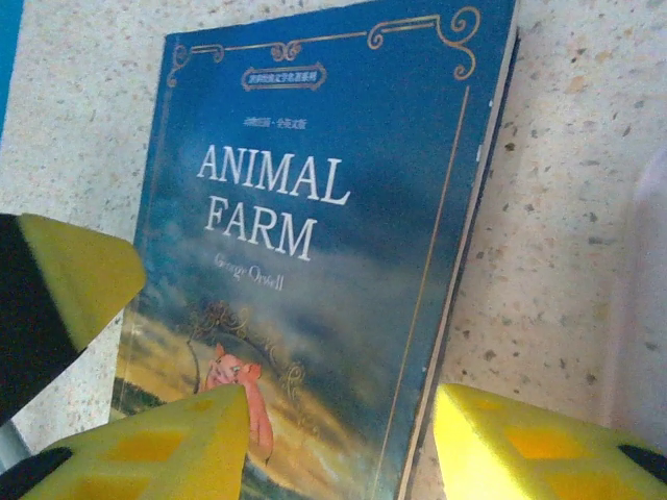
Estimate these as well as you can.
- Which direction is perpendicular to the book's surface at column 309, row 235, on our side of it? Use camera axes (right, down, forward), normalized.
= x=-0.59, y=-0.02, z=-0.81
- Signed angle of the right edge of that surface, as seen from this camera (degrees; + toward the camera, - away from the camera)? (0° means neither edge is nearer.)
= 39
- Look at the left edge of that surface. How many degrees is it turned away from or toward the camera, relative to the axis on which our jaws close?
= 35 degrees away.
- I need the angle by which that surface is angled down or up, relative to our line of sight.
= 4 degrees up.
